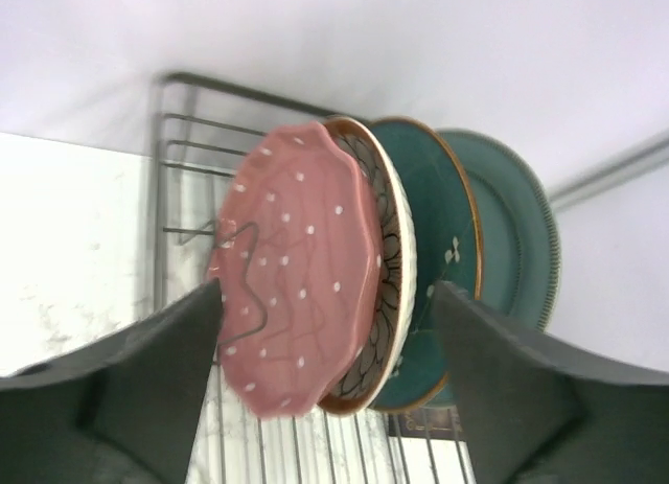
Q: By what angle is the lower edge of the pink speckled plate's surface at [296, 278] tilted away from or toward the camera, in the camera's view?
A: toward by 2 degrees
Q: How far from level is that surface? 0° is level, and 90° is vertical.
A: 79 degrees
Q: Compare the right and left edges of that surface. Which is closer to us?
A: right
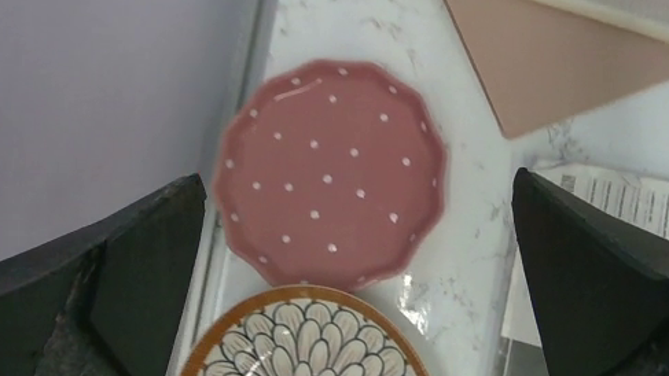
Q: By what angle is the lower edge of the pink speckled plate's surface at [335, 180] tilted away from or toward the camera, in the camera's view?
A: toward by 9 degrees
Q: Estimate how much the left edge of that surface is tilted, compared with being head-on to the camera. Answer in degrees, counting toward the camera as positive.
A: -13
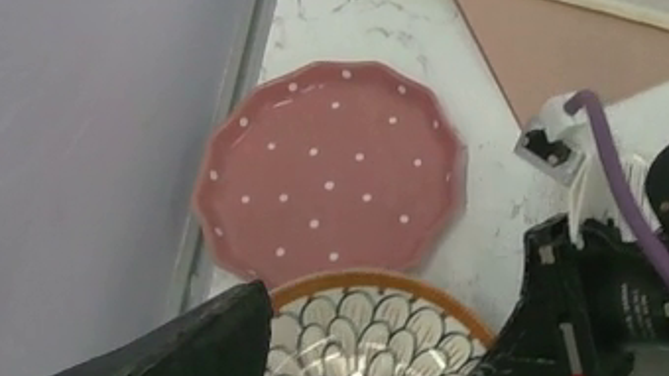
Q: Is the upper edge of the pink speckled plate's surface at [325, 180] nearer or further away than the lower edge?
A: further away
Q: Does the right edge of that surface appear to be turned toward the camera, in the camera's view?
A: yes
